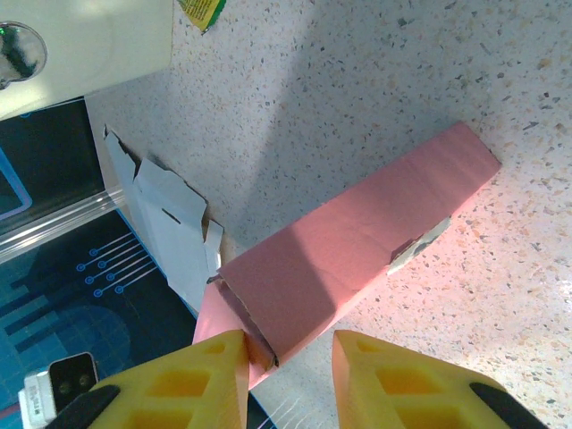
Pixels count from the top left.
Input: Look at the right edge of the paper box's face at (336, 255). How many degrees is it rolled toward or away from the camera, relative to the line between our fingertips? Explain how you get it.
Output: Normal (right, down, forward): [0.25, -0.51, -0.82]
Line between the fingertips: [1.00, -0.01, -0.01]
Result: 15 degrees away from the camera
